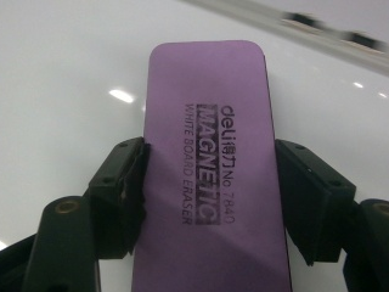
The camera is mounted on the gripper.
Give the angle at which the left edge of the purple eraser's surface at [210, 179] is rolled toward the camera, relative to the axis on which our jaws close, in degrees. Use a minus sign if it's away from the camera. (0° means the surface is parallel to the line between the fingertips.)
-5
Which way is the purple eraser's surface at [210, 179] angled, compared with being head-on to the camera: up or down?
Up.
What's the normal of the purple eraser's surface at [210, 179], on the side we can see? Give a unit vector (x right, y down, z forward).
[-0.03, -0.31, -0.95]
